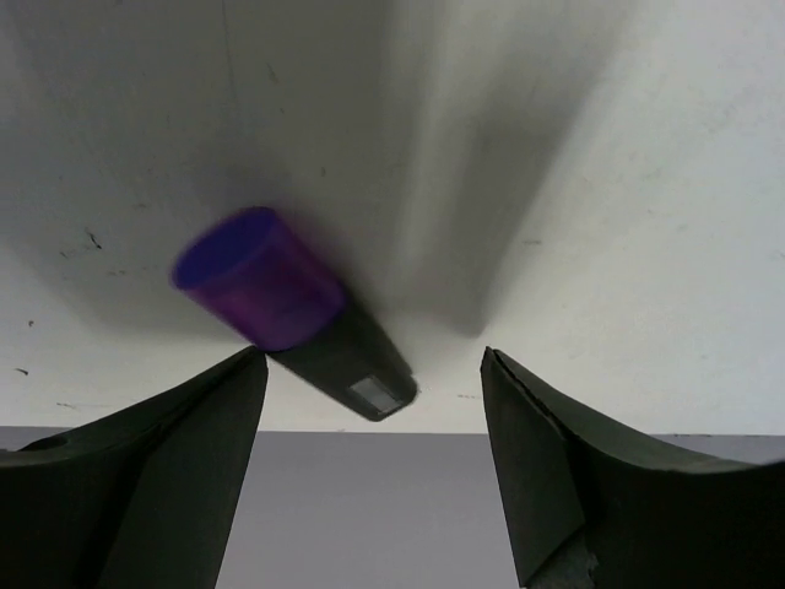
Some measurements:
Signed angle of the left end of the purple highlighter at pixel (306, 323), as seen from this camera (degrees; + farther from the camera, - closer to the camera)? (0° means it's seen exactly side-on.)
-54
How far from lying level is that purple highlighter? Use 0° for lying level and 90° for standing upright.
1 degree
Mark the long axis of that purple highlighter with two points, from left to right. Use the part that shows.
(204, 232) and (404, 410)
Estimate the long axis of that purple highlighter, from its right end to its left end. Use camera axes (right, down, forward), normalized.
[-0.35, -0.49, -0.80]
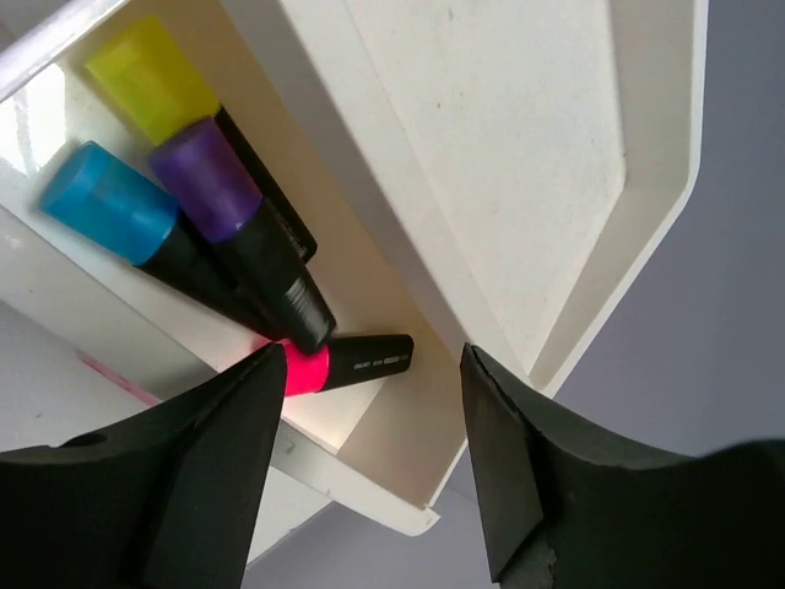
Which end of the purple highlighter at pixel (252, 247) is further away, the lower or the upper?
The lower end
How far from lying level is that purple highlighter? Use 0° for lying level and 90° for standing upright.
0 degrees
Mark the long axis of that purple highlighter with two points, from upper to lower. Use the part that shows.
(175, 133) and (321, 348)
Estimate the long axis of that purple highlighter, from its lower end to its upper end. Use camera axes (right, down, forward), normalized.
[-0.33, -0.69, -0.64]
